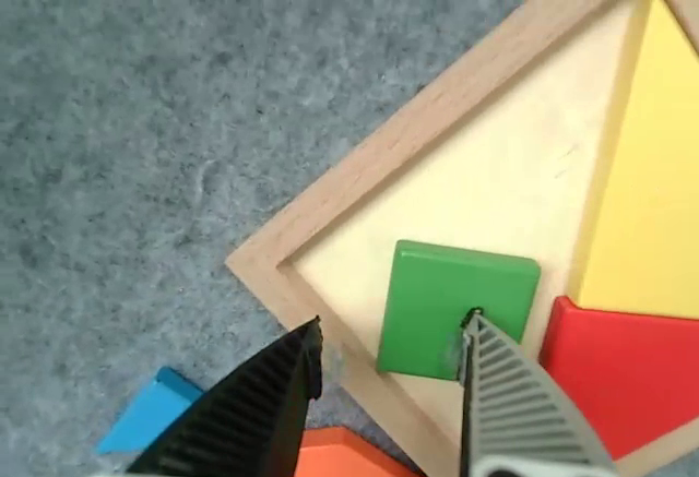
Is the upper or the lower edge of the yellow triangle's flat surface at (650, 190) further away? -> lower
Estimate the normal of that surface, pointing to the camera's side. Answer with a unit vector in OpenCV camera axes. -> x=-0.03, y=0.30, z=-0.95
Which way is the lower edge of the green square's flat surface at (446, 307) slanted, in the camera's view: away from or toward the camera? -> away
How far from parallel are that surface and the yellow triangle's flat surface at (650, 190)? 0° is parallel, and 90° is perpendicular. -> 5°
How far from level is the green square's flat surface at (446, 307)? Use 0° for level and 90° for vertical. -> 3°
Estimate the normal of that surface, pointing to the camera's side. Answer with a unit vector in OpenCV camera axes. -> x=-0.11, y=0.33, z=-0.94
